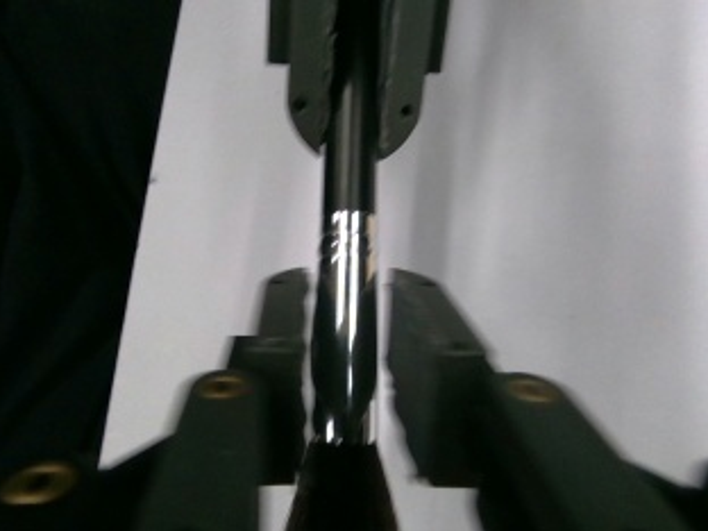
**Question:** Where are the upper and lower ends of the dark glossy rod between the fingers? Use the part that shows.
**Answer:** (355,0) and (342,442)

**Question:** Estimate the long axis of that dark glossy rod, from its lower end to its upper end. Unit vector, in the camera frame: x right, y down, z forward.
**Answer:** (0.03, -1.00, 0.09)

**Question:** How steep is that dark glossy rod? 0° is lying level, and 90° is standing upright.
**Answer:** 7°

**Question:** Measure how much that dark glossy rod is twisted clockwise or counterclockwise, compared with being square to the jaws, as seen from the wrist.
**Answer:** 2° clockwise

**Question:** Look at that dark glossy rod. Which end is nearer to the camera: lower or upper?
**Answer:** the lower end

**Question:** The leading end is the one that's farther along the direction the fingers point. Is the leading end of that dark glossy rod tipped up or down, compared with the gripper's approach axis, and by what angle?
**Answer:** 68° up

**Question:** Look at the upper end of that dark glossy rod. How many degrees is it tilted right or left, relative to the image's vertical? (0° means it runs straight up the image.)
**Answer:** 2° right

